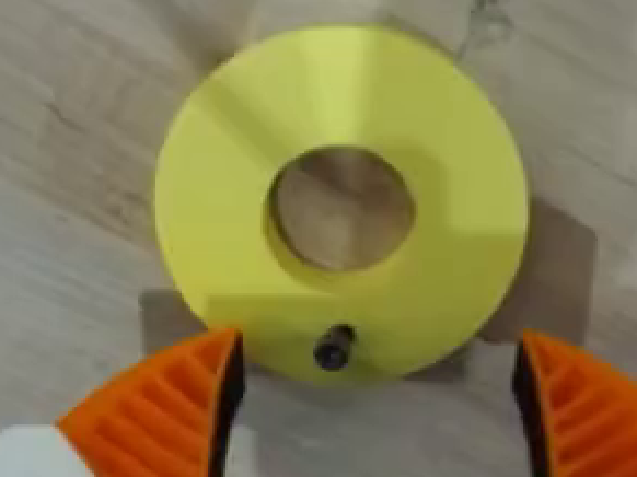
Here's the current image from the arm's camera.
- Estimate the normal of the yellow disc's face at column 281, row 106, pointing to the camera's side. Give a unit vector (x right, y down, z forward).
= x=-0.07, y=0.33, z=-0.94
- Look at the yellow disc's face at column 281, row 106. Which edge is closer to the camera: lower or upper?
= The upper edge
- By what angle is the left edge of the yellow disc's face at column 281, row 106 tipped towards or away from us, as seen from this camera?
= 6 deg away from us
